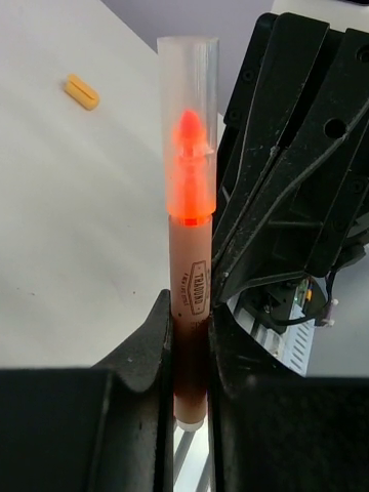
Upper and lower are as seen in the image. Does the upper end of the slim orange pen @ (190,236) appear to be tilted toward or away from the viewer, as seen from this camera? toward the viewer
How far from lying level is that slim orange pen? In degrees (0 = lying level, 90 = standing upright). 49 degrees
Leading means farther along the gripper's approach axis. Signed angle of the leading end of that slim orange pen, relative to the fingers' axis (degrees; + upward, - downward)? 68
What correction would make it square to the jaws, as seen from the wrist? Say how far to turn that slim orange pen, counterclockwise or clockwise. turn it counterclockwise by 1 degree
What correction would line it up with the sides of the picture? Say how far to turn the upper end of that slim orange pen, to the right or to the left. 0 degrees
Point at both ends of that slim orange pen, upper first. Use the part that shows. (190,37) and (190,430)
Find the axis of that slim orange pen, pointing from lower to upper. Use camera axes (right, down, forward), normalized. x=-0.01, y=-0.88, z=-0.47
